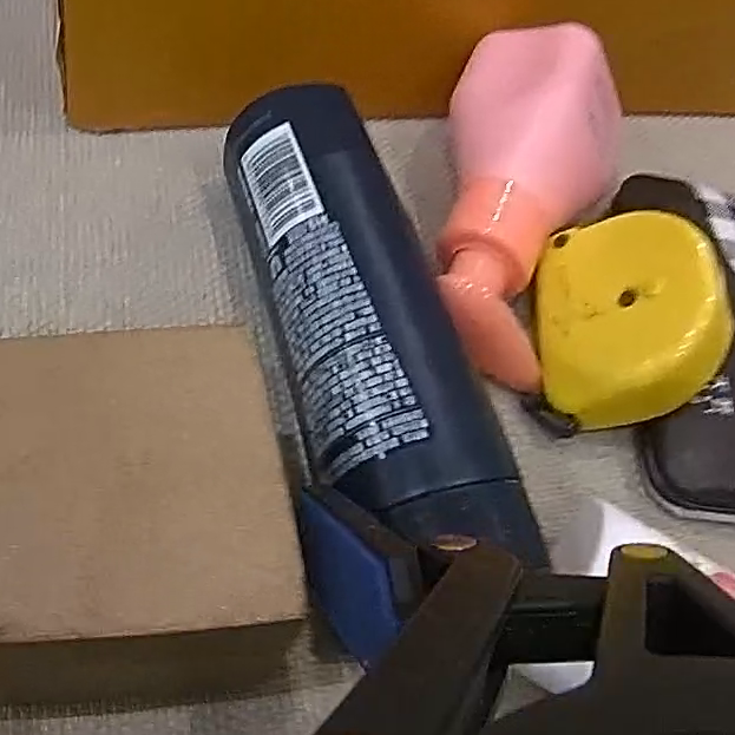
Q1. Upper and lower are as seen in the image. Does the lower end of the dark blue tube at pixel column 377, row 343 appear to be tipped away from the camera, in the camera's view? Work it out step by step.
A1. Ends: lower column 475, row 596; upper column 265, row 95
Axis, upper to lower (right, down, forward): [0.33, 0.81, -0.49]
Result: No.

